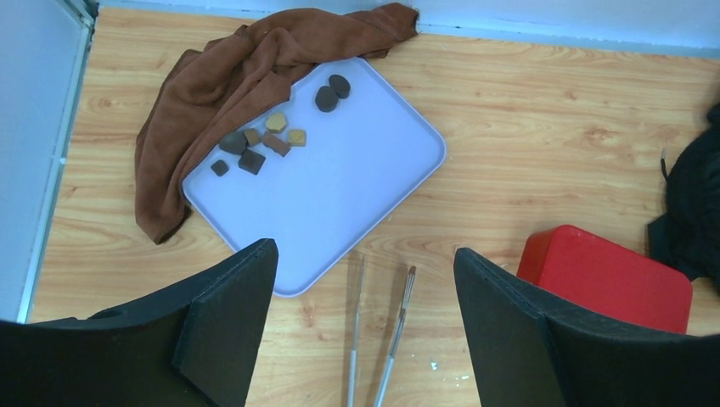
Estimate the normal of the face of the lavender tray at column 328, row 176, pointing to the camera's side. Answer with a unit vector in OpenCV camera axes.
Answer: [0.08, -0.23, -0.97]
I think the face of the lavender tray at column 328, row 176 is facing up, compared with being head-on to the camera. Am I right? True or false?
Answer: true
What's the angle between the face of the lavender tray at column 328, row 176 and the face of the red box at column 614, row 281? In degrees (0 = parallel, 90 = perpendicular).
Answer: 1°
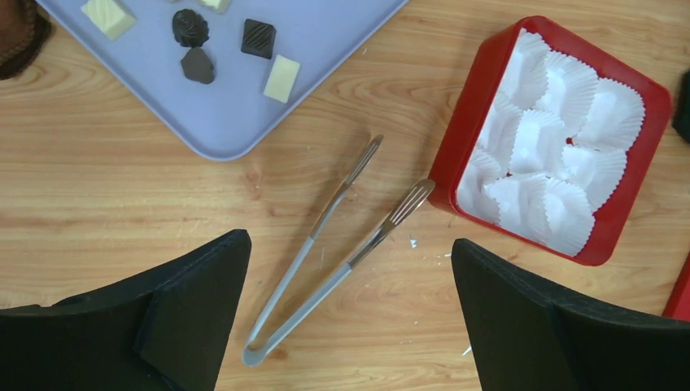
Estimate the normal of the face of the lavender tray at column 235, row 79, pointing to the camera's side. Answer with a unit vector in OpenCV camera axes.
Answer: [0.17, 0.10, -0.98]
